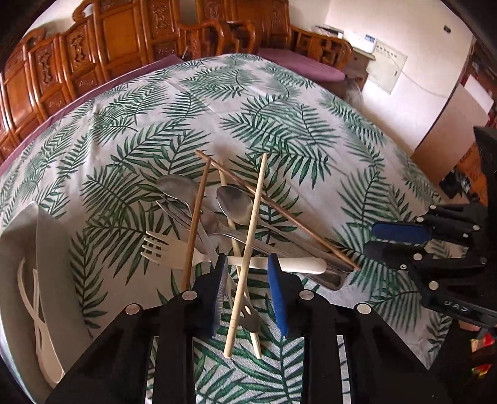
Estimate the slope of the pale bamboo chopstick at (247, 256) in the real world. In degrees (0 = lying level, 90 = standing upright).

3°

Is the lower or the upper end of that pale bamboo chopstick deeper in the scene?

upper

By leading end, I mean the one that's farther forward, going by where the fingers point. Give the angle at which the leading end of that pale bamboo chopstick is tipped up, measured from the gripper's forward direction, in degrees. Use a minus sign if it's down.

41

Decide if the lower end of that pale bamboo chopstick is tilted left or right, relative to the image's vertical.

left

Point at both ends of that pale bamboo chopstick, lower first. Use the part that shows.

(226, 357) and (265, 153)

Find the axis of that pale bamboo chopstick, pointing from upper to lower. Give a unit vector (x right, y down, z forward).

x=-0.17, y=0.79, z=-0.59

